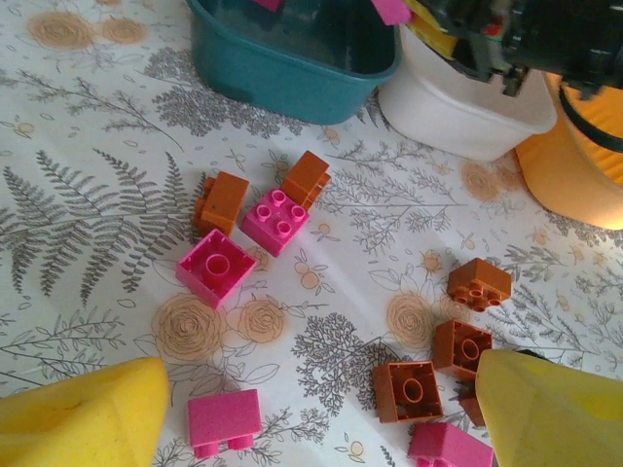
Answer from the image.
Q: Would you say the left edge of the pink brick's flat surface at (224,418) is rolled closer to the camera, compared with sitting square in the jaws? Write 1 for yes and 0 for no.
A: 1
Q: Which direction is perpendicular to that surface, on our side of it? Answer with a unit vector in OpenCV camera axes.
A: (0.31, -0.47, -0.82)
